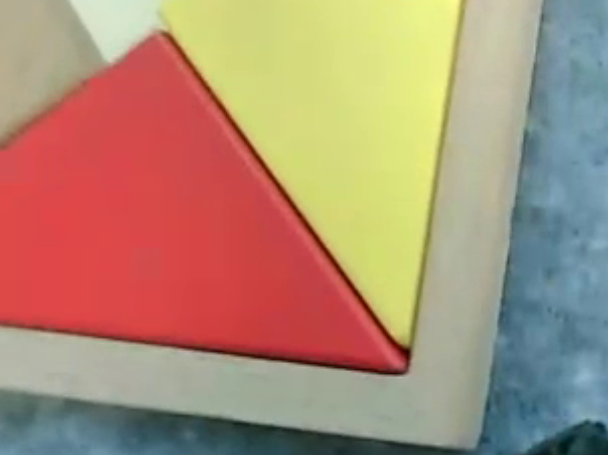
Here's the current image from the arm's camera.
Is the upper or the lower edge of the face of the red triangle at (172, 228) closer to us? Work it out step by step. Normal (right, down, forward): (-0.44, -0.18, -0.88)
Result: Lower
